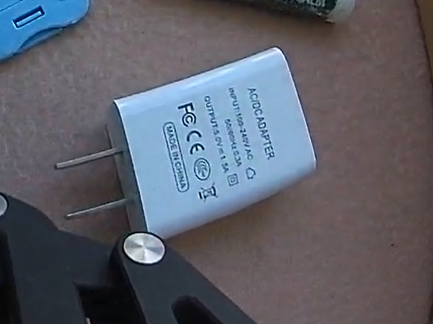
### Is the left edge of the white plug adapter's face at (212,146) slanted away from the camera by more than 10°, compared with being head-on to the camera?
Nope

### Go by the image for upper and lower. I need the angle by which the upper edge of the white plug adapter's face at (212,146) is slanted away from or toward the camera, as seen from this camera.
8° away

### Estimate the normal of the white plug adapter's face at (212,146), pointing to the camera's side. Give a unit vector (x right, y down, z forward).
x=0.33, y=-0.10, z=-0.94

